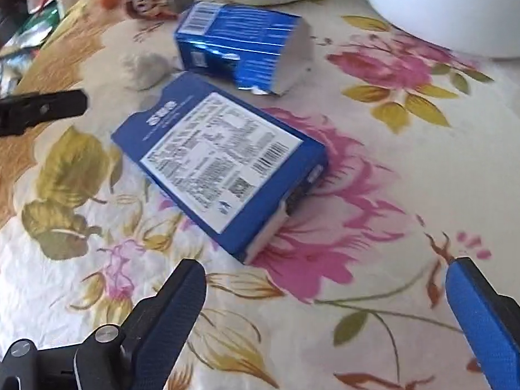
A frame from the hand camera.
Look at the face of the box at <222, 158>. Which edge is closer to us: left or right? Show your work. Normal (right, down, forward): (-0.26, -0.46, -0.85)
Result: right
